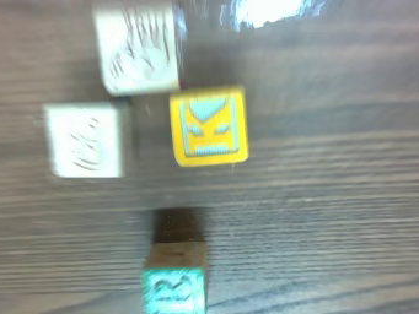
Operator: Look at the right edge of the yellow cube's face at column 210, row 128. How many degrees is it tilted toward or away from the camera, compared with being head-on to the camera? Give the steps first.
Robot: Normal (right, down, forward): [-0.01, 0.21, -0.98]
Result: 0°
